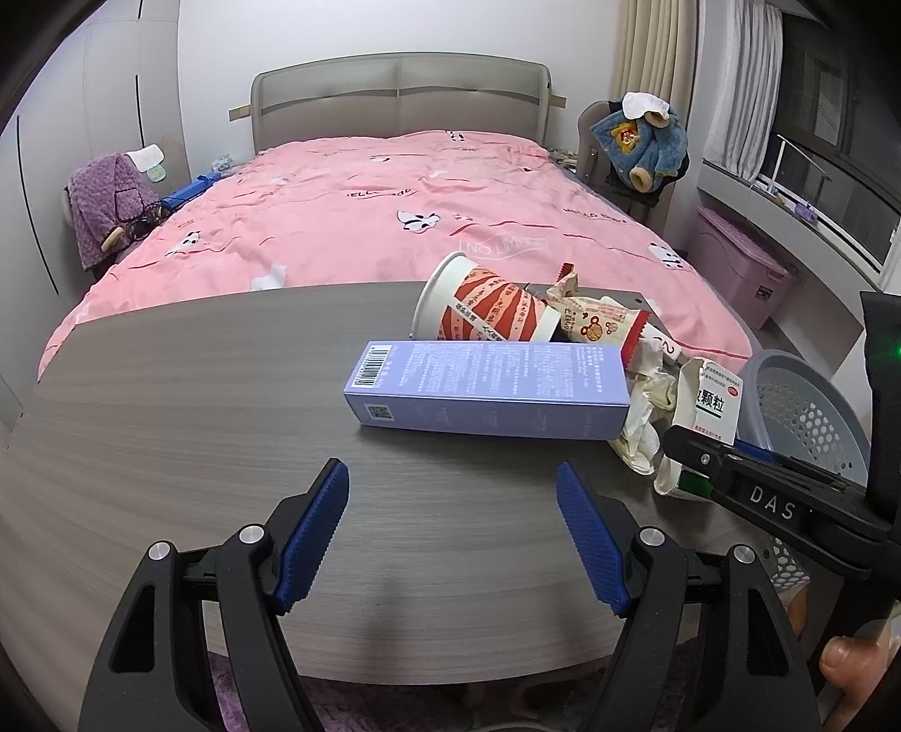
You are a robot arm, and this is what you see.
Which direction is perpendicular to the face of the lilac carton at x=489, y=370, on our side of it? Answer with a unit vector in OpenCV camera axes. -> x=-0.18, y=-0.68, z=-0.71
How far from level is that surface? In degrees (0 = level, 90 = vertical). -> 12 degrees
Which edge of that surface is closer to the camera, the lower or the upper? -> The lower edge
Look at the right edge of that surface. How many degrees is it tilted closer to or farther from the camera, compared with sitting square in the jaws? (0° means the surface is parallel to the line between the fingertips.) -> Closer to the camera by 11 degrees
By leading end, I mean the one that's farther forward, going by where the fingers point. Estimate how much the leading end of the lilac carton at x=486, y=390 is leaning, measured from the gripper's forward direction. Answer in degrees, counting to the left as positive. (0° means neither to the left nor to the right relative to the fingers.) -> 74
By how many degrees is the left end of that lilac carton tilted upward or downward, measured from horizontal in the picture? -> Upward by 3 degrees
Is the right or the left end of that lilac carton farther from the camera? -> The left end
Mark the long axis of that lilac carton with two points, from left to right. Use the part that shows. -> x=344, y=382 and x=629, y=397
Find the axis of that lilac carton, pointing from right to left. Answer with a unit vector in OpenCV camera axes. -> x=-0.96, y=-0.04, z=0.27
